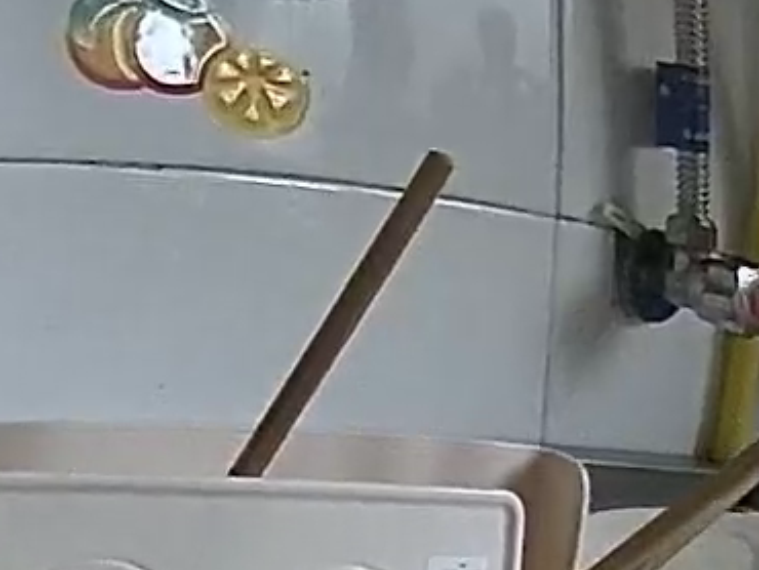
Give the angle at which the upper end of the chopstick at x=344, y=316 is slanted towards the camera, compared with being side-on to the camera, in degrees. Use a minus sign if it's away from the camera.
0

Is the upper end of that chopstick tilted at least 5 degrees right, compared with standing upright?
yes

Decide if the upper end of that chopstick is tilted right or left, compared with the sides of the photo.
right

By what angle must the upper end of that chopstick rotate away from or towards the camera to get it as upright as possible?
turn it 4 degrees towards the camera

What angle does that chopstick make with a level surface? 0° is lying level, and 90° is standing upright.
62 degrees

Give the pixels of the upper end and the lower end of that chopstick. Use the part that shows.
x=446, y=154 and x=240, y=479

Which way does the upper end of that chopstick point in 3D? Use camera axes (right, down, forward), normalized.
[0.54, -0.84, 0.03]

